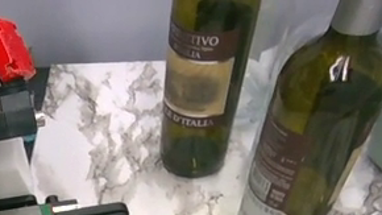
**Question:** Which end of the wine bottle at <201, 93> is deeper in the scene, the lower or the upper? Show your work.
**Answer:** Ends: lower <189, 176>; upper <215, 0>
Axis, upper to lower (right, down, forward): (-0.07, 0.80, 0.60)
Result: The lower end

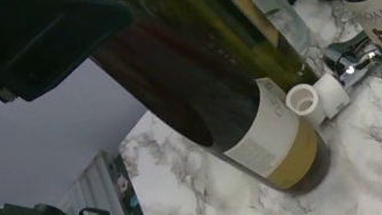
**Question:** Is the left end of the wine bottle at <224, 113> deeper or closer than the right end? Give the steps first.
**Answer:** Ends: left <106, 32>; right <321, 180>
Axis, right to left (right, down, forward): (-0.79, -0.49, -0.38)
Result: Closer

